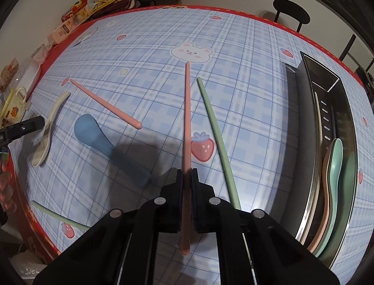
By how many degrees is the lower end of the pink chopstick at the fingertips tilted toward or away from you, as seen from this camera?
25 degrees toward me
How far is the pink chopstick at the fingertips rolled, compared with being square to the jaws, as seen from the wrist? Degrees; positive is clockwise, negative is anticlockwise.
1
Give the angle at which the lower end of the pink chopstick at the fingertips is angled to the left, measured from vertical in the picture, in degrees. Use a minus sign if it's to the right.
1
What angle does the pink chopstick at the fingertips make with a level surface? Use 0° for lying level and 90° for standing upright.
3 degrees
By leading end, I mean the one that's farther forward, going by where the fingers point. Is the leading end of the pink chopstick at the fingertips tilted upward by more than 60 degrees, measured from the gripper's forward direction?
no
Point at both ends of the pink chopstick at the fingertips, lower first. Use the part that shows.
186,255 and 188,61
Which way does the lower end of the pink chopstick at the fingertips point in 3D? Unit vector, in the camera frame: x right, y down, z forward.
[-0.01, 0.93, -0.37]
